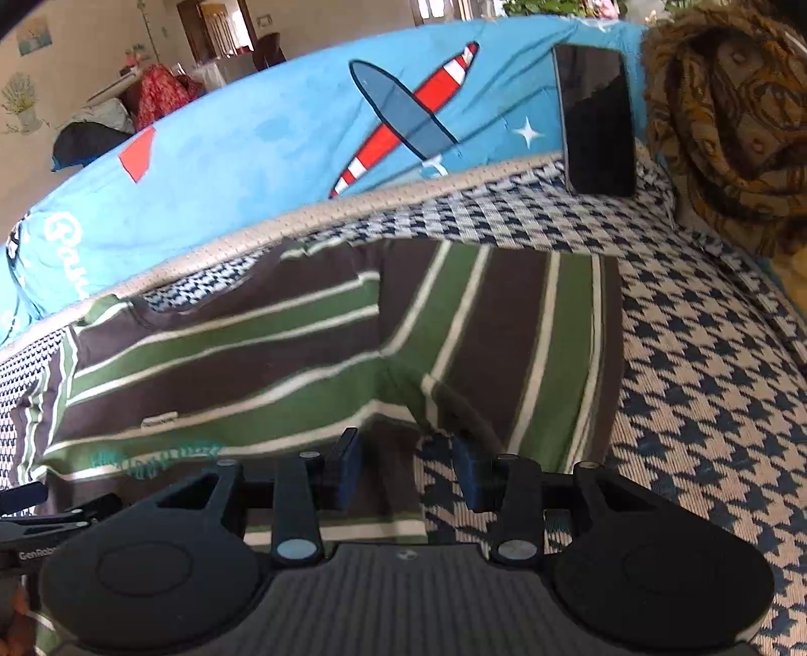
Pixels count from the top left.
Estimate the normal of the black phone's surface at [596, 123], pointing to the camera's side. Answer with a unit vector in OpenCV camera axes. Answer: [-0.21, 0.38, -0.90]
